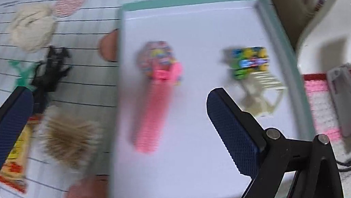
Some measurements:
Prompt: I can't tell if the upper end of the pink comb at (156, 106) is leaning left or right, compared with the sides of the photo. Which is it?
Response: right

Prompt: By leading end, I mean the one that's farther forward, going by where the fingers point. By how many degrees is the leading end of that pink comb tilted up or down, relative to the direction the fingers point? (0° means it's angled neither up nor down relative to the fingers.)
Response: up by 46°

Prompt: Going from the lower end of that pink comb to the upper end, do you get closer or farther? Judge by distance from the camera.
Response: farther

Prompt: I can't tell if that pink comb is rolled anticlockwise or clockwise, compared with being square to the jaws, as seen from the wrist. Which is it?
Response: clockwise

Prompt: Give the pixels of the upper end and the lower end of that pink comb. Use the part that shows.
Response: (167, 59) and (143, 152)

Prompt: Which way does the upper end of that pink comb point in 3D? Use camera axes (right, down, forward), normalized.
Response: (0.19, -0.96, 0.22)

